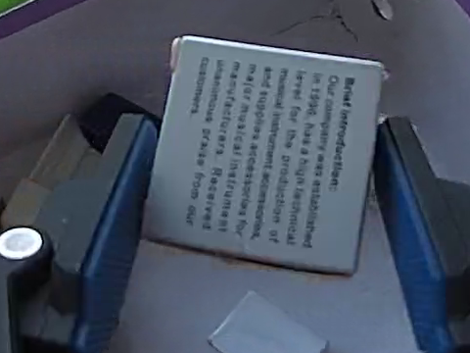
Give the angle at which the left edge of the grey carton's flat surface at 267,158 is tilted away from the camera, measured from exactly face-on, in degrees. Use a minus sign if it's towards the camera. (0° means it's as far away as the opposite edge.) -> 4
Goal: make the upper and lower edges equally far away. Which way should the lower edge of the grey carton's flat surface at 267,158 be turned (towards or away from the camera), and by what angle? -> Turn it 7 degrees away from the camera
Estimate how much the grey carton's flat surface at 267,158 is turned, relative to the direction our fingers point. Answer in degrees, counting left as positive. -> 6
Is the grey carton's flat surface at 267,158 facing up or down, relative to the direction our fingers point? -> Up
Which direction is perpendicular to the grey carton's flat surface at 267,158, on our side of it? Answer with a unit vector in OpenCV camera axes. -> (-0.12, -0.09, -0.99)
